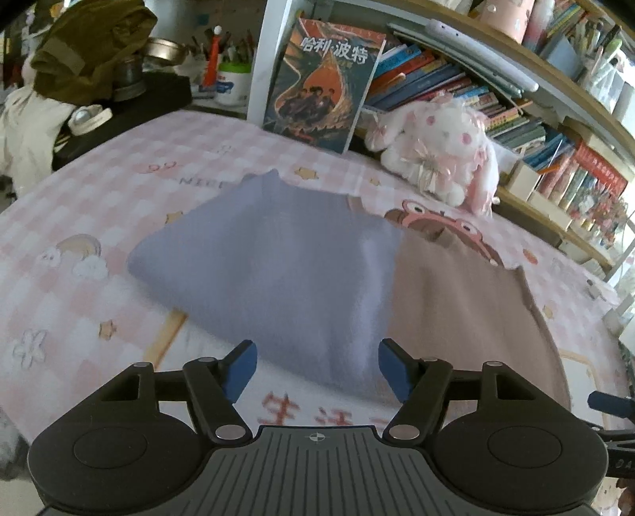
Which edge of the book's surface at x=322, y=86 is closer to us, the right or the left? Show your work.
Normal (right, down, forward): [-0.38, 0.36, -0.85]
Result: right
